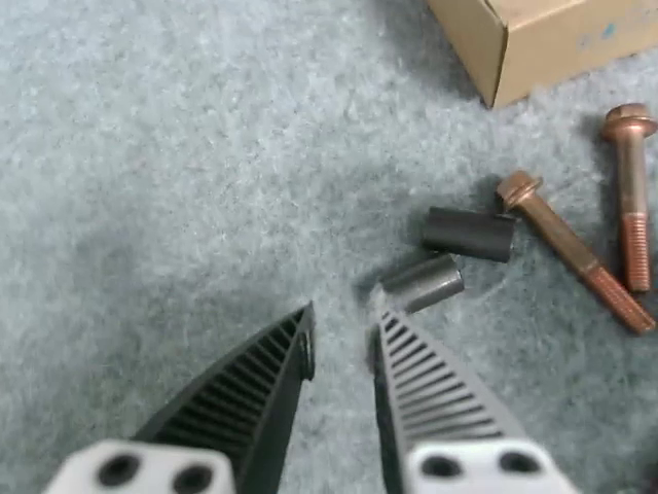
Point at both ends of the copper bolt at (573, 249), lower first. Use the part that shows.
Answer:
(645, 332) and (508, 176)
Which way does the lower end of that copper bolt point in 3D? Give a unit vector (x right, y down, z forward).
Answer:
x=0.54, y=0.79, z=-0.30
